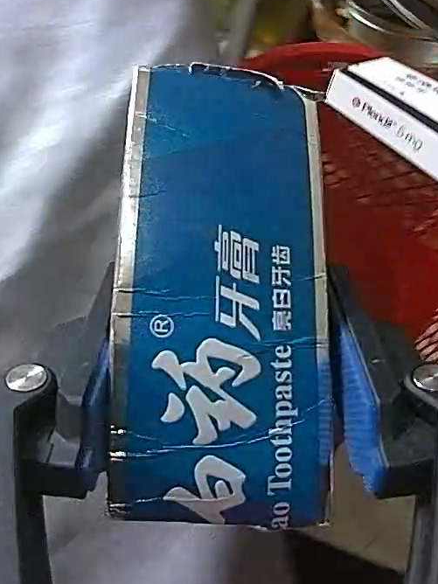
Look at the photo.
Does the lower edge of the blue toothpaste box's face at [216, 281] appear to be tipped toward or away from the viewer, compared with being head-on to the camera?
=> toward
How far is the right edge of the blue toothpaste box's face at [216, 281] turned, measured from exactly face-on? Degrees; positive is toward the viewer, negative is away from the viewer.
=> -4
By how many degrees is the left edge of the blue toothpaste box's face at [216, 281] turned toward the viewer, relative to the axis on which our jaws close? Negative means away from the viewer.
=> 4
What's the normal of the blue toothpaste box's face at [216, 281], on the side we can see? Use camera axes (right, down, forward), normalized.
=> (0.07, -0.20, -0.98)
